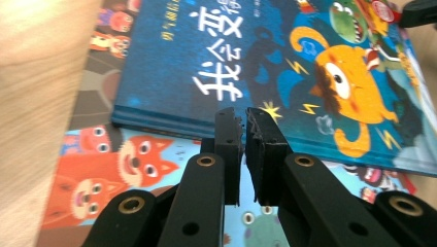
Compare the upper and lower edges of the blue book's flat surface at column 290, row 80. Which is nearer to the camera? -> The lower edge.
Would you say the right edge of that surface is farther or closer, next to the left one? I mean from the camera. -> Farther.
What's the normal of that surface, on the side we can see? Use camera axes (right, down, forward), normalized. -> x=0.30, y=-0.34, z=-0.89
